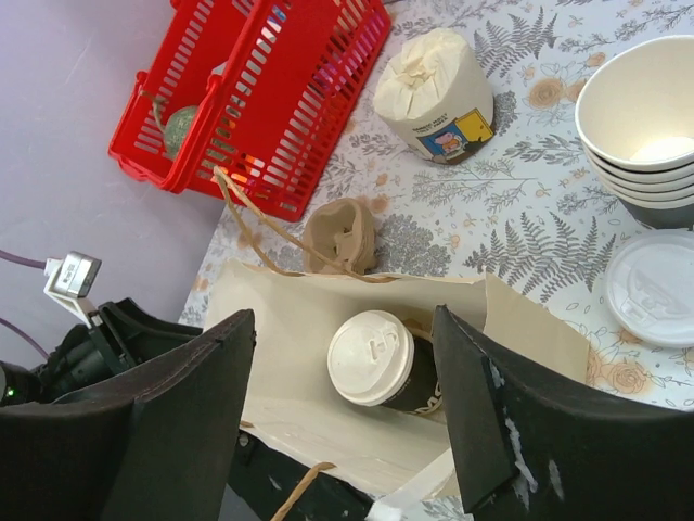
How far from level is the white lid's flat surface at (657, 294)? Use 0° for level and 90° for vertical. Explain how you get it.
Normal (right, down, forward): x=-0.43, y=-0.03, z=-0.90
Up: x=-0.64, y=-0.28, z=-0.72
Result: 21°
